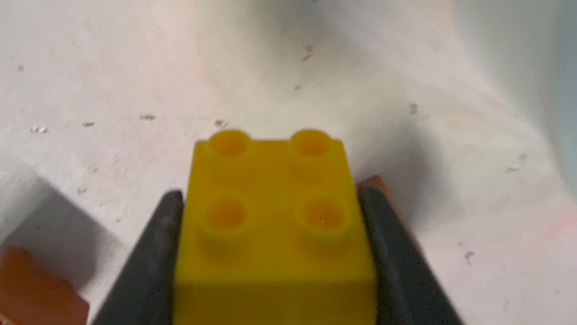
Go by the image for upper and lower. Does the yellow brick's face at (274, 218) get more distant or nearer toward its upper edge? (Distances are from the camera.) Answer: More distant
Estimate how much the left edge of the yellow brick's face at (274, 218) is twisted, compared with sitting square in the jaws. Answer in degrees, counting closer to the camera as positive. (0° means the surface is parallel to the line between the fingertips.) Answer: -3
